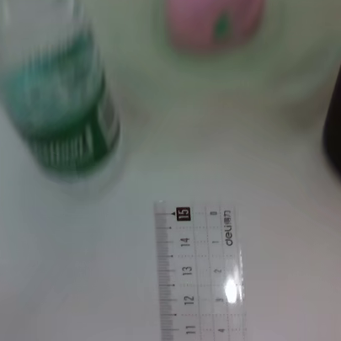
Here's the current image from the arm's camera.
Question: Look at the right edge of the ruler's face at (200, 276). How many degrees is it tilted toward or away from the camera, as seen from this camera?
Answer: toward by 2 degrees

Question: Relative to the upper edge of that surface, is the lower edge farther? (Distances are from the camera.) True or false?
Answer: false

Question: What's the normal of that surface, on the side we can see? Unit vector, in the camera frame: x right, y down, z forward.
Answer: [-0.09, -0.42, -0.90]

